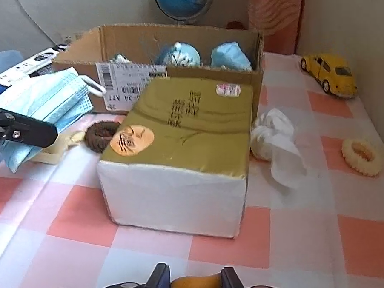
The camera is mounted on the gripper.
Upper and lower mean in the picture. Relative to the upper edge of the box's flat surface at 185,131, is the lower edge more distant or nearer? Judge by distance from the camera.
Nearer
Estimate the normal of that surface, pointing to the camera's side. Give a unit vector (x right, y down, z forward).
x=0.00, y=-0.80, z=-0.60
